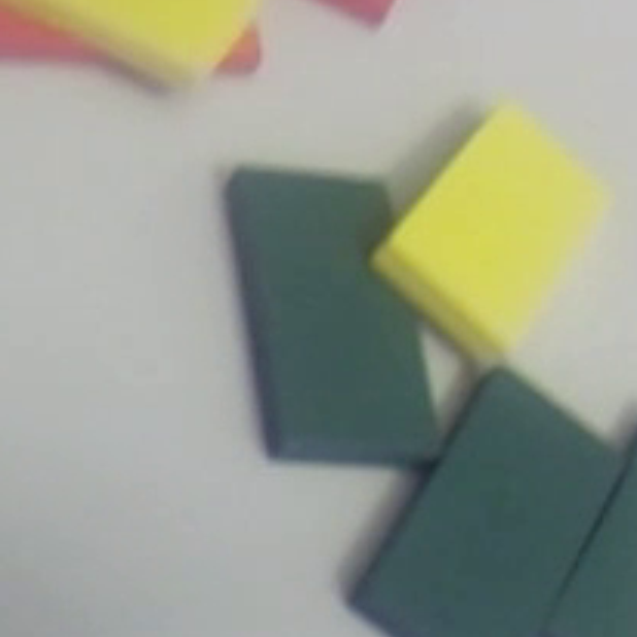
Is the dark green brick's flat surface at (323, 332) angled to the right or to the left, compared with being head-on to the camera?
Right.
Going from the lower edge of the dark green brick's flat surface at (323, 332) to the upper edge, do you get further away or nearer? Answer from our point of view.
Further away.
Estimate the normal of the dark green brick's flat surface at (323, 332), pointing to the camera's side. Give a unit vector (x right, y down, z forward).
(0.31, -0.49, -0.82)
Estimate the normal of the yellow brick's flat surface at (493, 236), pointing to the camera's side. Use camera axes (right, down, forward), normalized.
(0.43, -0.49, -0.76)
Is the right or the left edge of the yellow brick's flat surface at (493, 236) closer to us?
Left.
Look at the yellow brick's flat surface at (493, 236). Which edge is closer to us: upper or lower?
Lower.
